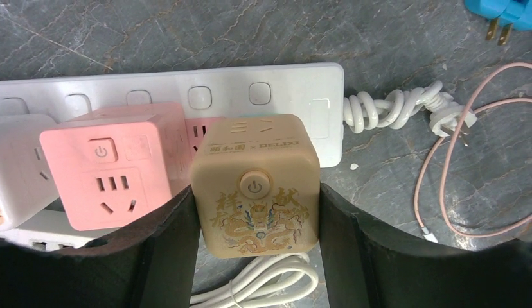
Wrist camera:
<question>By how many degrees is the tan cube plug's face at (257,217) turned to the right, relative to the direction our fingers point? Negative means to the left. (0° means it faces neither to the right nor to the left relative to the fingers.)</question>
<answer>2</answer>
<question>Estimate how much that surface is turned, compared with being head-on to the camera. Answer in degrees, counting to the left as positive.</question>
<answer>-1</answer>
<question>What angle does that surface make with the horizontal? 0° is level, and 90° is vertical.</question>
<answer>2°.</answer>
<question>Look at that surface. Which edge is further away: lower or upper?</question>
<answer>Lower.</answer>
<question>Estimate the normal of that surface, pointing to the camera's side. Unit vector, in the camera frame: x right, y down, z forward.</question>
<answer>x=0.04, y=0.30, z=-0.95</answer>
